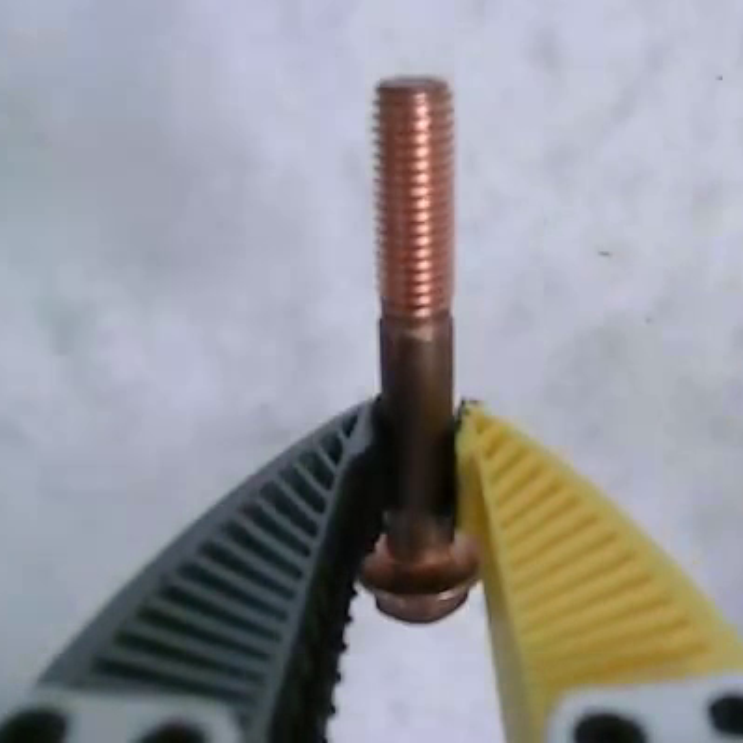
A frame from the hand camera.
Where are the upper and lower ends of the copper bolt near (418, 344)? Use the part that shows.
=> (410, 79) and (425, 621)
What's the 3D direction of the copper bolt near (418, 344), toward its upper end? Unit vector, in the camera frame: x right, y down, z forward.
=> (-0.05, -0.90, -0.44)
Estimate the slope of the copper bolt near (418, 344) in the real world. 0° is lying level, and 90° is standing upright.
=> 3 deg
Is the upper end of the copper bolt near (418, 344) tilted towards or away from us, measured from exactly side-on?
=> towards
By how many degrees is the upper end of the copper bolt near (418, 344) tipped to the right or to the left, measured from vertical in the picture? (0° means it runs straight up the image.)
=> 2 deg left
